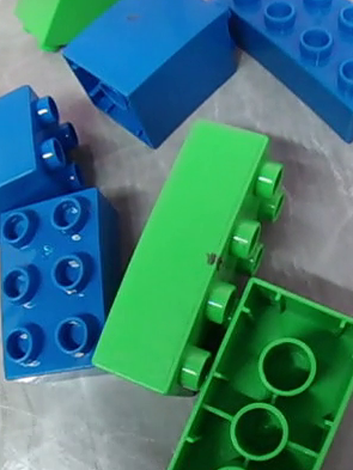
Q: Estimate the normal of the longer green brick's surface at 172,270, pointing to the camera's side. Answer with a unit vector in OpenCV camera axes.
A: (-0.20, -0.32, -0.93)
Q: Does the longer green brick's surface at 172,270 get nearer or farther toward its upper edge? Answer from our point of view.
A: farther
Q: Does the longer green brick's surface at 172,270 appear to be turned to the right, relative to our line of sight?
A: nope
